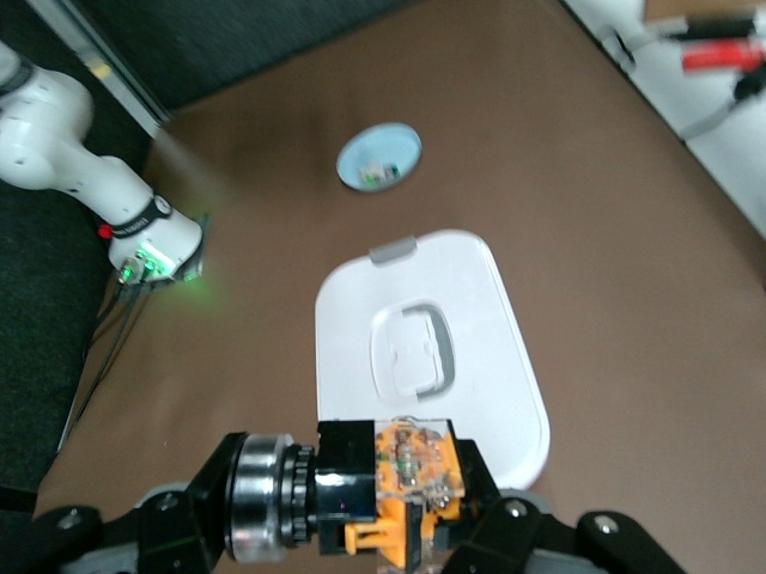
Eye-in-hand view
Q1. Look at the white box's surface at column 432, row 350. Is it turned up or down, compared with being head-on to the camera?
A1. Up.

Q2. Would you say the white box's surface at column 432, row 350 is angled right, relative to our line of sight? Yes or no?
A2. No.

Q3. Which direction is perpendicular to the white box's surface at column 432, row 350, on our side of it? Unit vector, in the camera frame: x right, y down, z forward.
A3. [-0.34, -0.54, -0.77]

